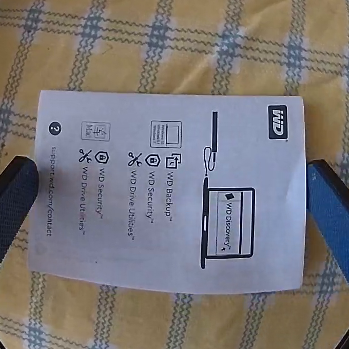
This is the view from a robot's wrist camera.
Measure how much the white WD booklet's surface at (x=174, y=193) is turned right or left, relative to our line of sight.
2 degrees left.
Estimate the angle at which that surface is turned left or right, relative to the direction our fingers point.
4 degrees left.
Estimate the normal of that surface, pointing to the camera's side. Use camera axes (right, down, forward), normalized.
x=-0.04, y=0.03, z=-1.00
